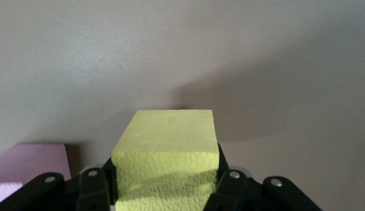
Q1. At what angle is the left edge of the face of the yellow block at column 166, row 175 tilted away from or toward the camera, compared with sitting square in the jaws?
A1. 2 degrees away from the camera

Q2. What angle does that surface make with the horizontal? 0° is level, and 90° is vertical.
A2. 4 degrees

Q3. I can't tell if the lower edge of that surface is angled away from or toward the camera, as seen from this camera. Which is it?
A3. away from the camera

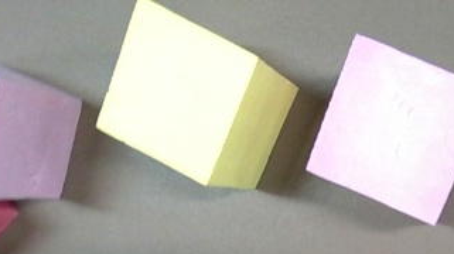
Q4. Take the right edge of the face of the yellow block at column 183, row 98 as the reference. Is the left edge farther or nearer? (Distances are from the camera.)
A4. farther

